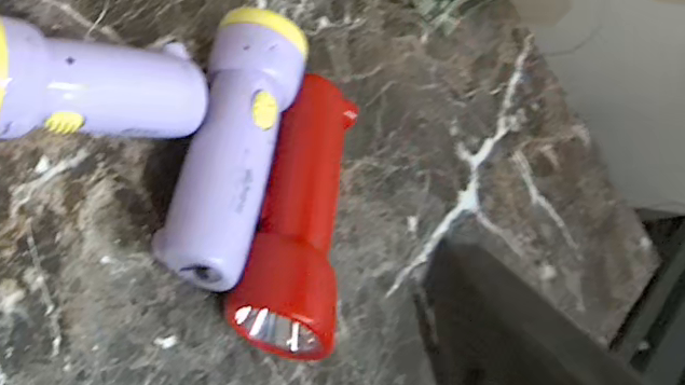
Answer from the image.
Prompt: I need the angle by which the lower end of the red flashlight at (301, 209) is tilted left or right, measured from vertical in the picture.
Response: left by 9 deg

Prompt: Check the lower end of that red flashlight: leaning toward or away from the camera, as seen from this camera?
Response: toward

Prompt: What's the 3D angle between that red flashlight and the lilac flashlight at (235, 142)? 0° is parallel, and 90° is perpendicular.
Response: 7 deg

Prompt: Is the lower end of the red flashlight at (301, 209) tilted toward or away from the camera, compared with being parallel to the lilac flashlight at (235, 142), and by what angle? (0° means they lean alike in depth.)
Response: toward by 7 deg

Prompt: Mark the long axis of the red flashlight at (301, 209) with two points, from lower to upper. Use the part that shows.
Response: (279, 356) and (322, 76)

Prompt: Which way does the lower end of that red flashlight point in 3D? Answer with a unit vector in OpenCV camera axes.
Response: x=-0.16, y=0.84, z=-0.51

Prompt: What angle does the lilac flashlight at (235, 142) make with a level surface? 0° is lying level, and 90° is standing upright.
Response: 4 deg

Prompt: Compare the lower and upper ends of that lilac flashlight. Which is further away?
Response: upper

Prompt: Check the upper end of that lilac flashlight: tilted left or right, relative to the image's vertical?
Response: right

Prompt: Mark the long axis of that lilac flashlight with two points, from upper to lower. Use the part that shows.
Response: (270, 11) and (196, 285)

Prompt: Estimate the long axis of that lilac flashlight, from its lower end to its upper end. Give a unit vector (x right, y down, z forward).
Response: x=0.22, y=-0.89, z=0.40

